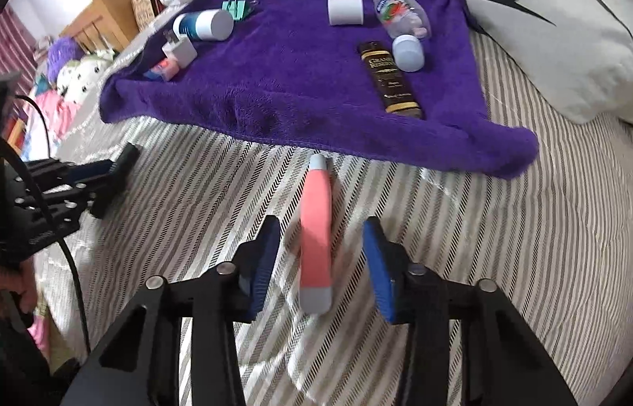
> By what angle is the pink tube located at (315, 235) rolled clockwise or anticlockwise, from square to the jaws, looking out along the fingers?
1° clockwise
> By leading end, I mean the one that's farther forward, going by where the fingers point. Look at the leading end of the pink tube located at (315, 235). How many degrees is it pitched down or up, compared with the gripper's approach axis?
47° up
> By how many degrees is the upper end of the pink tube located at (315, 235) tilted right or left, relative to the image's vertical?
1° right
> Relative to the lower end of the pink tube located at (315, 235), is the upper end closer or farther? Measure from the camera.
Farther
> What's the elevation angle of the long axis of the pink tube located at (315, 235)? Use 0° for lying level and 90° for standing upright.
0°
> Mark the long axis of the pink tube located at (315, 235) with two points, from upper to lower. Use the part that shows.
(317, 154) and (314, 315)
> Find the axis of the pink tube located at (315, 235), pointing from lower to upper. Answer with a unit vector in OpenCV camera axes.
[0.02, -0.95, 0.31]
